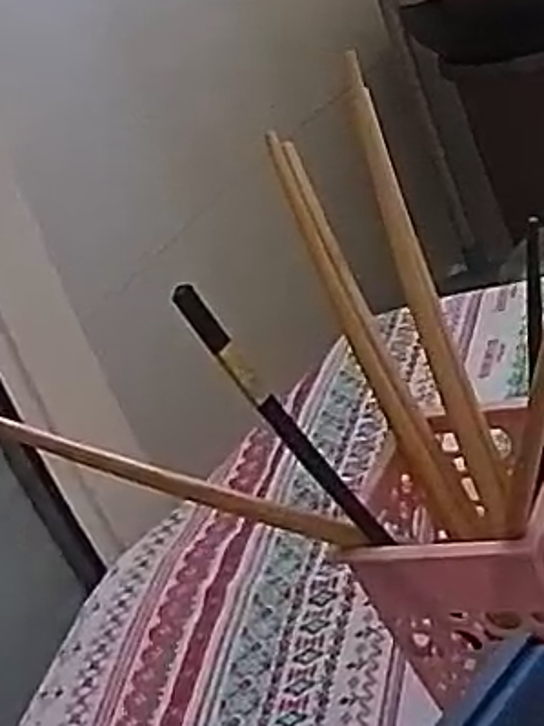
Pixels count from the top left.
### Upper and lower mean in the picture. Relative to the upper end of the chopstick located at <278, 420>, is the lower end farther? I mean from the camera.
Yes.

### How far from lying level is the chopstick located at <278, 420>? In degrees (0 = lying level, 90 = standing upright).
73 deg.

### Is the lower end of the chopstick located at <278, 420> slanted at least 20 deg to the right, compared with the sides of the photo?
Yes.

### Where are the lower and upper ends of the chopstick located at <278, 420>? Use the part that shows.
<389, 547> and <175, 287>

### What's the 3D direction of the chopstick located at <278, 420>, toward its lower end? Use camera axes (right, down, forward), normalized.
[0.64, 0.74, 0.20]

